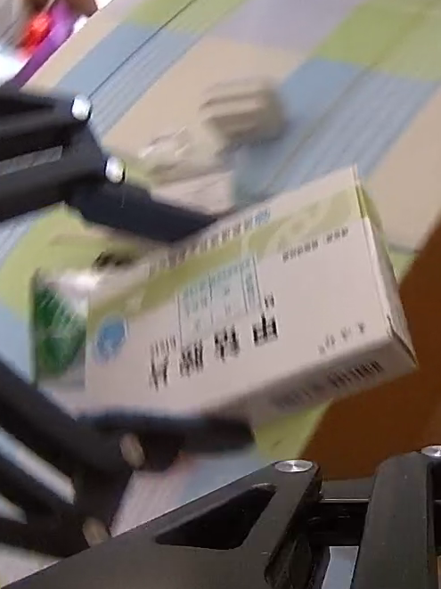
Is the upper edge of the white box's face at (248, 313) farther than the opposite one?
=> Yes.
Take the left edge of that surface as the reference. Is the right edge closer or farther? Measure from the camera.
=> Closer.
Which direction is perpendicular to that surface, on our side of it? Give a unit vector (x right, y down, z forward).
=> x=-0.52, y=-0.48, z=-0.71
